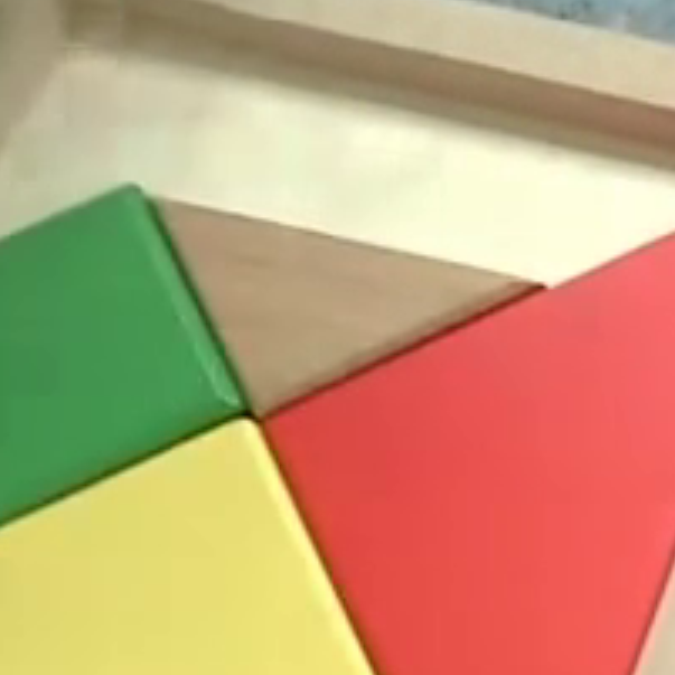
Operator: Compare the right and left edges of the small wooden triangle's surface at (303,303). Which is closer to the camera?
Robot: The right edge.
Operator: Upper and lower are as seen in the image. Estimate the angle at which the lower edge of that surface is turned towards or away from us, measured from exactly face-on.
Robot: Towards us by 36 degrees.
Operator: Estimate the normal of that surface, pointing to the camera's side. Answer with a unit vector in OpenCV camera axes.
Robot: x=-0.34, y=-0.53, z=-0.77
